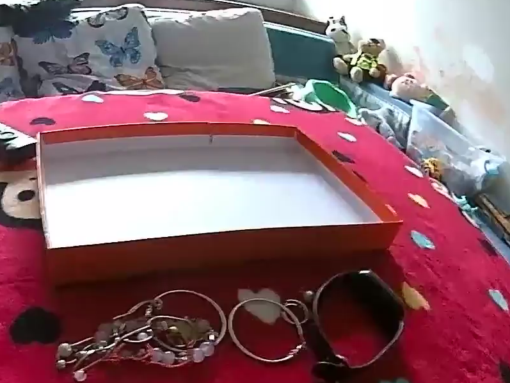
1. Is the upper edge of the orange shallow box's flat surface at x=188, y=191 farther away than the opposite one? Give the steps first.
Normal (right, down, forward): (0.23, -0.84, -0.49)
Result: yep
